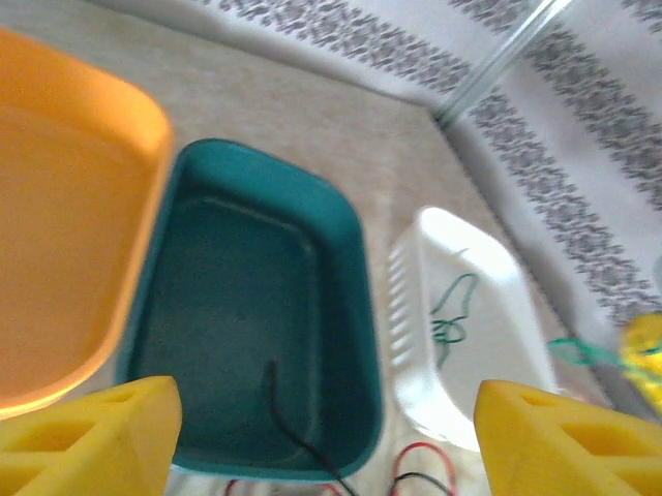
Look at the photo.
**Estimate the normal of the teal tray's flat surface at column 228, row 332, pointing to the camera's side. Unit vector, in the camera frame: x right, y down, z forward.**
(0.53, -0.54, -0.66)

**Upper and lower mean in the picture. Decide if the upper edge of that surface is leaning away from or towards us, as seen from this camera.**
Away from us

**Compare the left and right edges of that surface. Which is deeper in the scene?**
The right edge

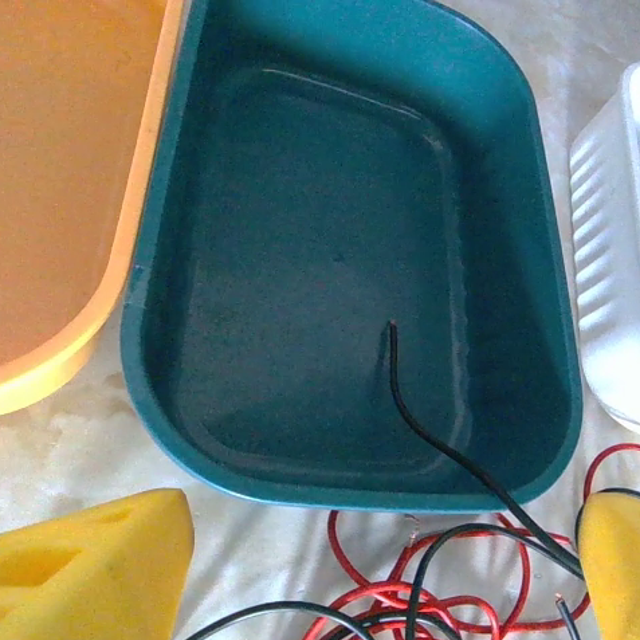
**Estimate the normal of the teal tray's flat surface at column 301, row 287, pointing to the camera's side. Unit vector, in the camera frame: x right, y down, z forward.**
(0.30, -0.38, -0.88)

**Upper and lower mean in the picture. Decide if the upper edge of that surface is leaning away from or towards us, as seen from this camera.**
Away from us

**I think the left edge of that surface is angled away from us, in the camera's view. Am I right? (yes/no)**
No

